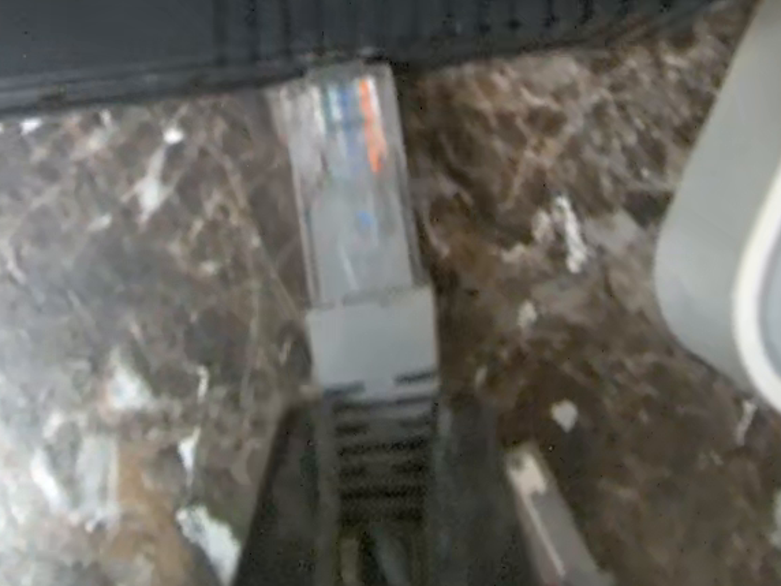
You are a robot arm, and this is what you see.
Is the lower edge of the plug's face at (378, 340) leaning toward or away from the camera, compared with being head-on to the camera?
Away from the camera.
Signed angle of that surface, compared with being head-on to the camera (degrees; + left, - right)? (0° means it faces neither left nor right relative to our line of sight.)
0
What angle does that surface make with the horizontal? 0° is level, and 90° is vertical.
6 degrees.
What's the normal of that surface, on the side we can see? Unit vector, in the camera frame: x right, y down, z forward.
(0.01, 0.16, -0.99)
